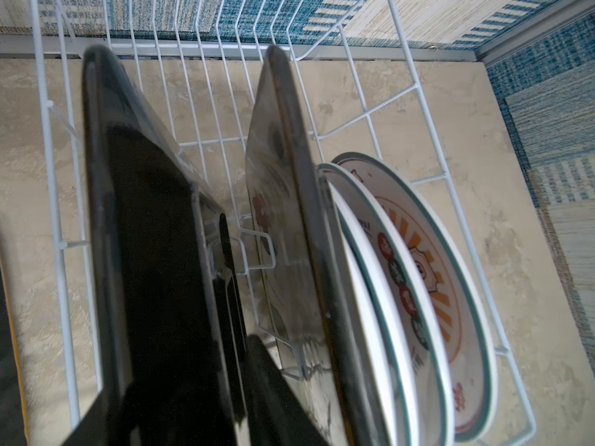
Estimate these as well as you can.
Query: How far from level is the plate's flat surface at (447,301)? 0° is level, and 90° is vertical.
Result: 79°
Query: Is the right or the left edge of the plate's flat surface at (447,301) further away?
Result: the left edge
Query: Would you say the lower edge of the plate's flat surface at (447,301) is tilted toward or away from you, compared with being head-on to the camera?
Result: away from me
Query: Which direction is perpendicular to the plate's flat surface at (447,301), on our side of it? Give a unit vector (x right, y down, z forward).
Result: x=-0.90, y=0.14, z=-0.42
